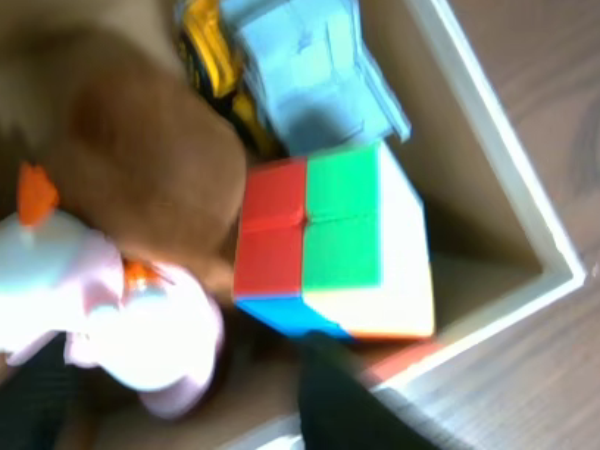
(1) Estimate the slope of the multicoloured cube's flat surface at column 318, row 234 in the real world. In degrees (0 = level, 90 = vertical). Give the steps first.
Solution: Normal (right, down, forward): x=-0.38, y=-0.40, z=-0.83
Up: x=0.27, y=0.05, z=-0.96
Result: 47 degrees
